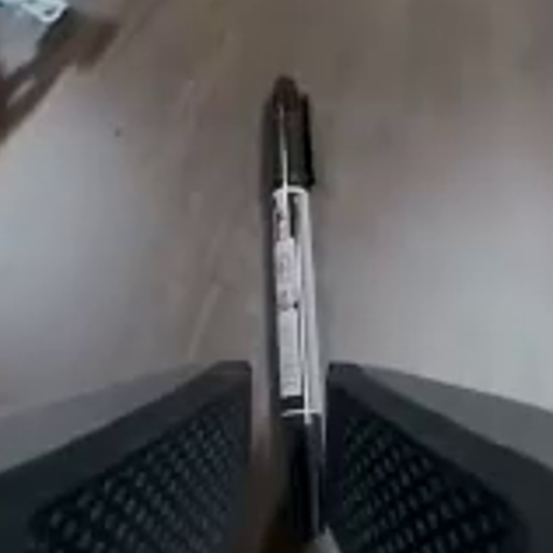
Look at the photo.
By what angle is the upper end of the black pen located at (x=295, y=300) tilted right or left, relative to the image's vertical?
Left by 2 degrees
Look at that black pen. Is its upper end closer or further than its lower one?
Further
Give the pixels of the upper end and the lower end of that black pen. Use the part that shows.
(x=285, y=78) and (x=306, y=540)
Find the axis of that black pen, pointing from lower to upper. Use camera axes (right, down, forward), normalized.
(-0.02, -0.93, 0.38)
